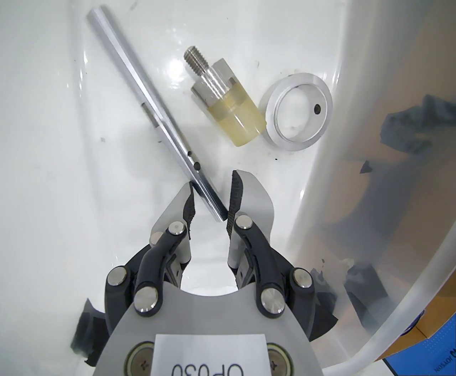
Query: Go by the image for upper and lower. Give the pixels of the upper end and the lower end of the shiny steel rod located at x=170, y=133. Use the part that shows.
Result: x=93, y=8 and x=223, y=221
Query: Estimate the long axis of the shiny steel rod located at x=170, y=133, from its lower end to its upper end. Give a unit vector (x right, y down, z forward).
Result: [-0.45, -0.82, -0.35]
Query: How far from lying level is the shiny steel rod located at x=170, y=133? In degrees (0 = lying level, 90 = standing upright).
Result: 6 degrees
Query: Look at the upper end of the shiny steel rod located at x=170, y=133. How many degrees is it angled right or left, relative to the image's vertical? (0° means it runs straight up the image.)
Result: Left by 31 degrees
